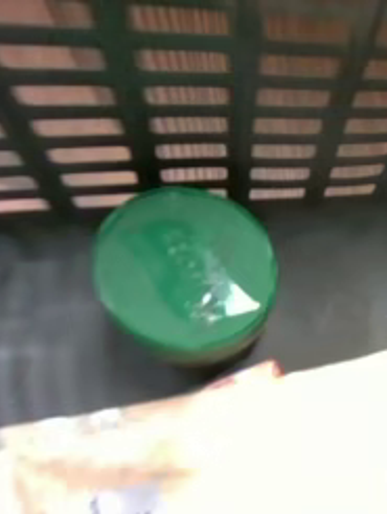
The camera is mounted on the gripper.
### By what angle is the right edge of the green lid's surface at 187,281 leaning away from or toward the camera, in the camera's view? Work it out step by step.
Normal (right, down, forward): x=-0.03, y=-0.23, z=-0.97
Result: toward by 3°

